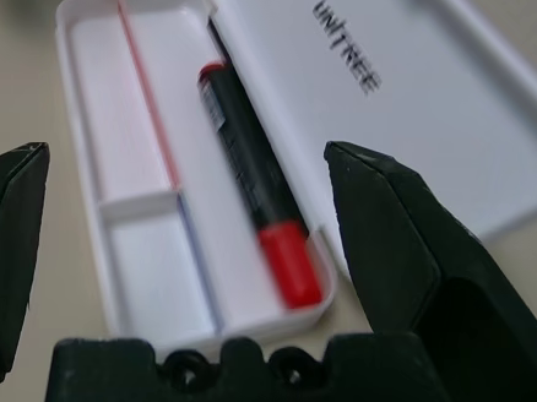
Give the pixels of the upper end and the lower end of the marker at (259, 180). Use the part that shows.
(211, 63) and (310, 306)
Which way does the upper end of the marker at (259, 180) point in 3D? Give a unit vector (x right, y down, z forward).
[-0.34, -0.87, 0.36]
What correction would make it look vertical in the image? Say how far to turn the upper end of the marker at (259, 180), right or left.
turn it 22 degrees right
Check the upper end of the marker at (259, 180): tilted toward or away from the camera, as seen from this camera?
away
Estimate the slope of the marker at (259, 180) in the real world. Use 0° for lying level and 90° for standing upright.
2 degrees
